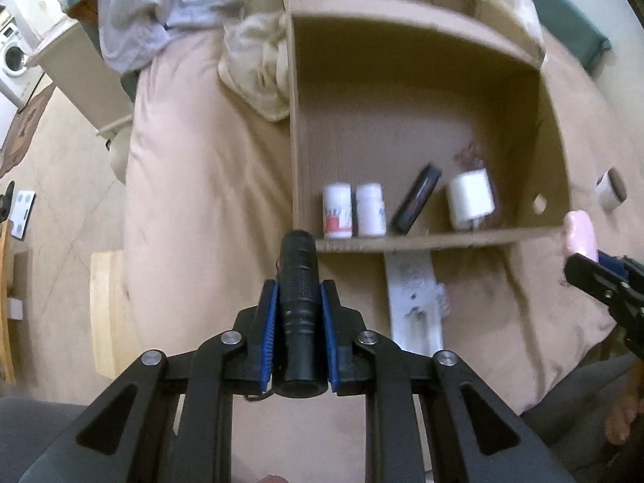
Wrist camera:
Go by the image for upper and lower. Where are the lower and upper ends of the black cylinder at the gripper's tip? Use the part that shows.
(303, 397) and (296, 230)
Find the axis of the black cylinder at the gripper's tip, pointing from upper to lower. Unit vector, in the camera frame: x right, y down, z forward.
[0.10, 0.67, -0.73]
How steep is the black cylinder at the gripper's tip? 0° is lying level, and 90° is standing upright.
34°.
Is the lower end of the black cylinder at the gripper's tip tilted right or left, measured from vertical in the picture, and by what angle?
3° right.
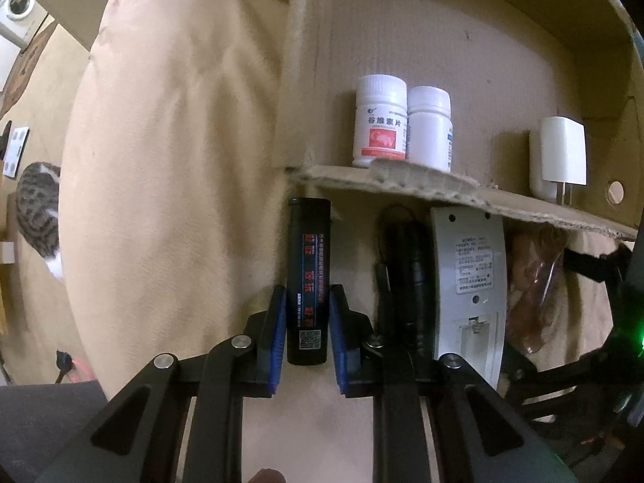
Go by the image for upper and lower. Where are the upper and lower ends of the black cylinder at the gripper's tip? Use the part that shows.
(310, 198) and (306, 365)
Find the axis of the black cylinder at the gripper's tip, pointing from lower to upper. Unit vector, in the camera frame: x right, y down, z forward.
[0.02, -1.00, 0.02]
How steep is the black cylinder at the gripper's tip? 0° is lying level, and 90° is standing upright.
1°.
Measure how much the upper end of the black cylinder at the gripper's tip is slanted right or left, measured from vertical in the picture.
1° right.
